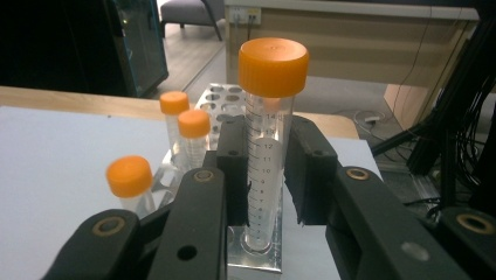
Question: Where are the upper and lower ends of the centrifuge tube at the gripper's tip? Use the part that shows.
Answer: <273, 38> and <261, 251>

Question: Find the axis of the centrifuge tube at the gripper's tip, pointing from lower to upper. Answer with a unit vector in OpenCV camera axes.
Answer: [0.00, -0.80, -0.60]

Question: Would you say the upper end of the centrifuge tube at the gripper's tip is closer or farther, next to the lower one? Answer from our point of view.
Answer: closer

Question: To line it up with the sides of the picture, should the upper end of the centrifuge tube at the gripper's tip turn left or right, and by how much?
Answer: turn it left by 3 deg

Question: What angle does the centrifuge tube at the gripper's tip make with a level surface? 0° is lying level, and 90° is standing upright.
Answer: 88 deg

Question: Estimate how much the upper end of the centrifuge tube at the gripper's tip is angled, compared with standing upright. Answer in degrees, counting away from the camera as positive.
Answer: -2

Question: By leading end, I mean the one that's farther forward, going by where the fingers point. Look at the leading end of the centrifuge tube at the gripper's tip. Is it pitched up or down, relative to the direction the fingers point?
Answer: down

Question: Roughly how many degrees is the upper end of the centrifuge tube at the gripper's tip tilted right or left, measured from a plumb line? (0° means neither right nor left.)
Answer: left by 1 deg

